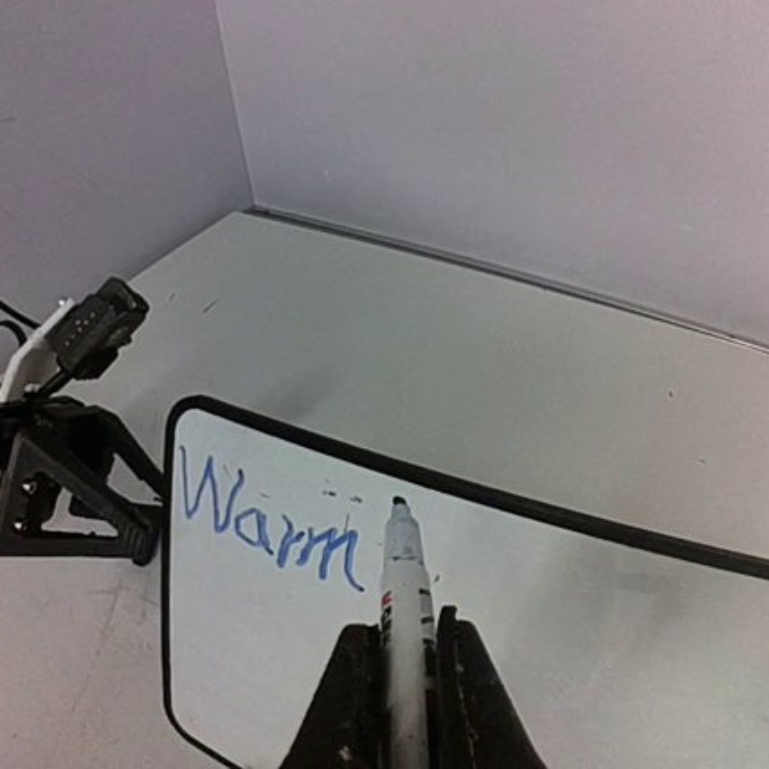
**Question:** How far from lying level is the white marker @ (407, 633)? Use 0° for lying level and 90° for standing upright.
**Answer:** 31 deg

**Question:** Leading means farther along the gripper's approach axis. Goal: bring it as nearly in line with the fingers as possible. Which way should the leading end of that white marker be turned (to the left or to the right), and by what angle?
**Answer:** turn it 1 deg right

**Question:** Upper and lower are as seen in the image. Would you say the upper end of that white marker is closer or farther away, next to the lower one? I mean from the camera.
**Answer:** farther away

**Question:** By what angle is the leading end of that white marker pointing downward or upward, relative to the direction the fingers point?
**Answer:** 20 deg down

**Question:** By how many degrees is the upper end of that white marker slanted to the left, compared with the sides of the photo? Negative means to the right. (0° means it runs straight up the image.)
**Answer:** 2

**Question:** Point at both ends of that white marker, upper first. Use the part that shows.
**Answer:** (403, 497) and (412, 768)

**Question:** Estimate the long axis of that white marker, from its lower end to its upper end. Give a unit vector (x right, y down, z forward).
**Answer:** (0.02, -0.19, 0.98)

